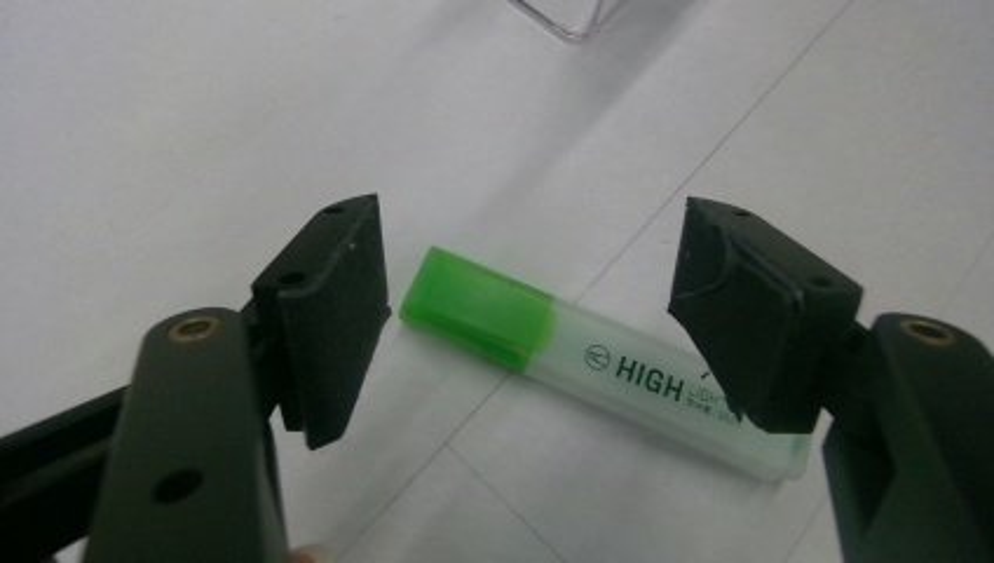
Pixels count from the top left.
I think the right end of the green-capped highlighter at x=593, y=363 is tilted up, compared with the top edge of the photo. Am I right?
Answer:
no
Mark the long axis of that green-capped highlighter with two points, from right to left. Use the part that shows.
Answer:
x=806, y=464 and x=415, y=278
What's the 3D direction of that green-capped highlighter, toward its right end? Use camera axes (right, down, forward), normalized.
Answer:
x=0.90, y=0.42, z=-0.07
